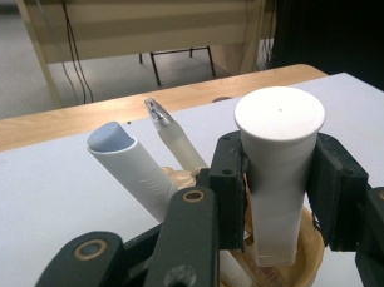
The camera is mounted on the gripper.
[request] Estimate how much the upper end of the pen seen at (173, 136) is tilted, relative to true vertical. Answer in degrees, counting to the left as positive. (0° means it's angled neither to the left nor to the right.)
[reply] 32
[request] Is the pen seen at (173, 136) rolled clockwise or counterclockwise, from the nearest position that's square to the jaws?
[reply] CCW
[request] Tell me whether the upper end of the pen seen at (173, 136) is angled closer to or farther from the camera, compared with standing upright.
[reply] farther
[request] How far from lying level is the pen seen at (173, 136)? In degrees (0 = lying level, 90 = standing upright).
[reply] 51 degrees
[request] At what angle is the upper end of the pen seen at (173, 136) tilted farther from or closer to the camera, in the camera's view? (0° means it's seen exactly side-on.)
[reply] closer by 8 degrees
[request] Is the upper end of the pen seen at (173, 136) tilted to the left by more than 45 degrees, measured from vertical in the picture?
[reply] no
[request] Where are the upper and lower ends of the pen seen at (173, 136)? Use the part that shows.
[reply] (147, 98) and (198, 172)
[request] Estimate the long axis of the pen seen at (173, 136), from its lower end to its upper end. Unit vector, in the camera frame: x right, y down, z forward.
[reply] x=-0.54, y=-0.82, z=-0.19
